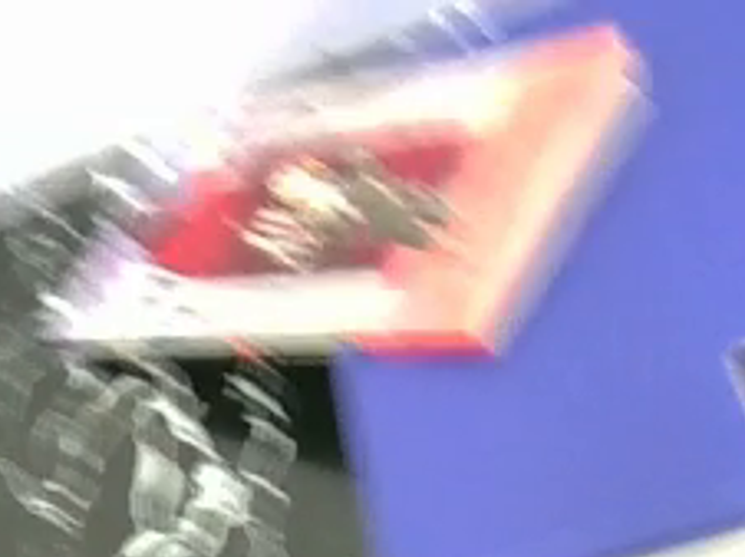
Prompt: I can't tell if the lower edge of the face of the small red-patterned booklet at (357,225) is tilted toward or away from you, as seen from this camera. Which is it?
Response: toward me

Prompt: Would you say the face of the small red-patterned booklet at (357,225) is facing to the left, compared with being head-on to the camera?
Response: yes

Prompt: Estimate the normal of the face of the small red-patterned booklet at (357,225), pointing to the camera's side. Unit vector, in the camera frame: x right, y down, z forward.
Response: (-0.39, -0.71, -0.59)

